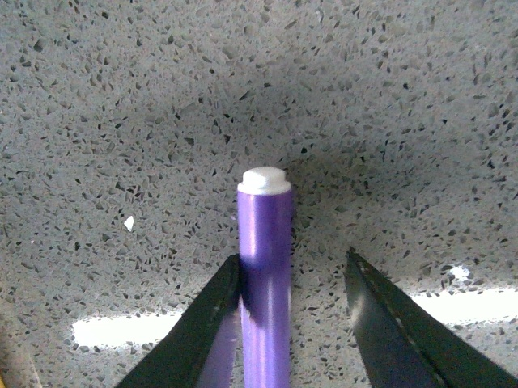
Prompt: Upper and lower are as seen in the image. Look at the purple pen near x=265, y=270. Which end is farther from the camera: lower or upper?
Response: The lower end.

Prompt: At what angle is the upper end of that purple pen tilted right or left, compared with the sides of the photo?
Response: 0 degrees.

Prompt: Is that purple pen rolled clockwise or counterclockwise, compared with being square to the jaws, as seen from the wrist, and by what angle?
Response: 2 degrees counterclockwise.

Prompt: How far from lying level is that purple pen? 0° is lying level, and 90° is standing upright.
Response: 5 degrees.

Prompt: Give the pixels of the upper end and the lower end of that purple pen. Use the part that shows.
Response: x=265, y=166 and x=265, y=387

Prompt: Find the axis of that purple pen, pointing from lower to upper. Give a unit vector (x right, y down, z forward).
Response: [0.00, -0.96, -0.27]

